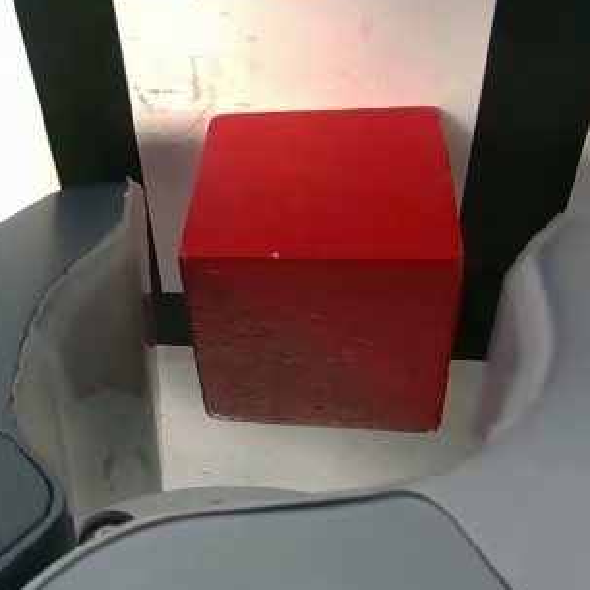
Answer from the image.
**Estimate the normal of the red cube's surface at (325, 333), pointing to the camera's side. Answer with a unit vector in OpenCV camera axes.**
x=-0.08, y=0.61, z=-0.79

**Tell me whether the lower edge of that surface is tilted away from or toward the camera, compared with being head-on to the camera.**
Away.

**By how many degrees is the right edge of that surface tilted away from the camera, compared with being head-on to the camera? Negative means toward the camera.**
-4

